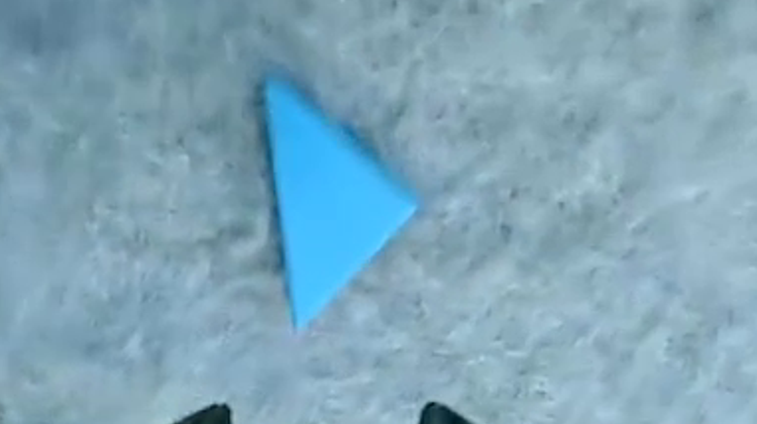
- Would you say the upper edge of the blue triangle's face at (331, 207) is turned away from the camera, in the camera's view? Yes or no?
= no
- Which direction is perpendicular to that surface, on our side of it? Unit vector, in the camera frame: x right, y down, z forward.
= x=0.04, y=0.30, z=-0.95
